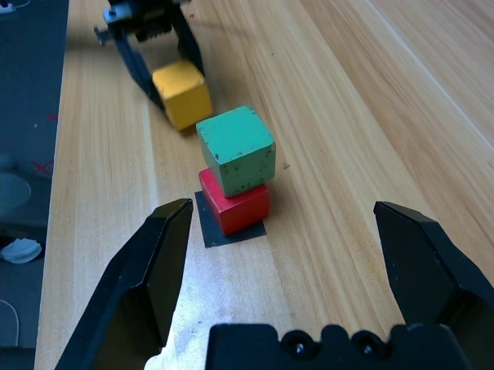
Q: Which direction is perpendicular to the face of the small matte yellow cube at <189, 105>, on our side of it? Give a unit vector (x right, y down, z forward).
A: x=0.49, y=0.66, z=-0.57
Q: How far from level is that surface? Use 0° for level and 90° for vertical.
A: 86 degrees
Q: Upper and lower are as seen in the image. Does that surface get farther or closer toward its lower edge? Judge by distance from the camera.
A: farther
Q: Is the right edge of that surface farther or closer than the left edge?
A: farther
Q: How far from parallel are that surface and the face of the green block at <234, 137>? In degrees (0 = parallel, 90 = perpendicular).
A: 88 degrees
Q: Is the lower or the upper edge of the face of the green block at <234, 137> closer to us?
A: lower
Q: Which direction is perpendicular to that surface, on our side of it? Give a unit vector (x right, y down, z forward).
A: x=-0.09, y=-0.59, z=-0.80
